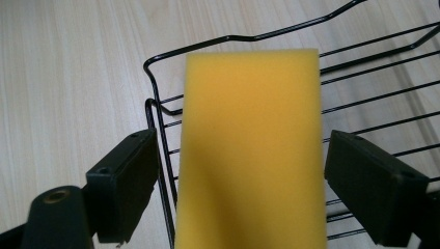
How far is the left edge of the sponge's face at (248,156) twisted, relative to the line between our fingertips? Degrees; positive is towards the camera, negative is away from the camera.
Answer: -6
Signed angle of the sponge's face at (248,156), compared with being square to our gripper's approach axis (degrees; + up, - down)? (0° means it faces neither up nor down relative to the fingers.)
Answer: 31
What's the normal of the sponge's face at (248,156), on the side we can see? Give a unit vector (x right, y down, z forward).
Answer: (-0.09, -0.22, -0.97)
